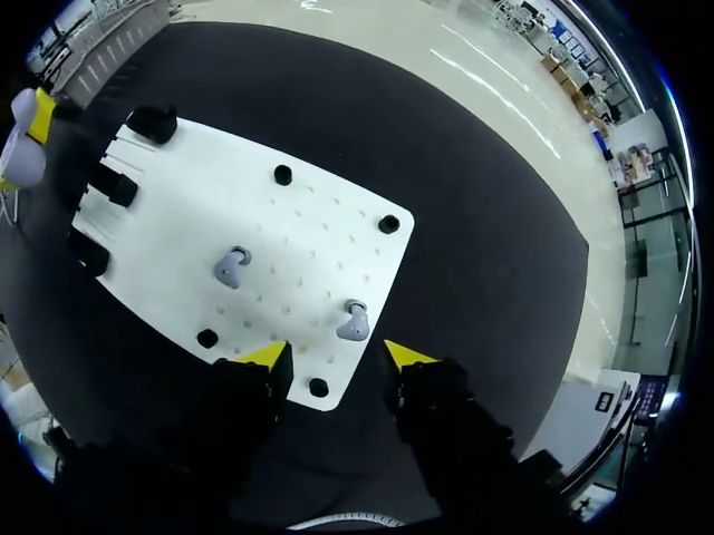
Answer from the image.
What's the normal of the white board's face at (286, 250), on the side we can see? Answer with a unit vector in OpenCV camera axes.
[0.25, -0.07, -0.97]
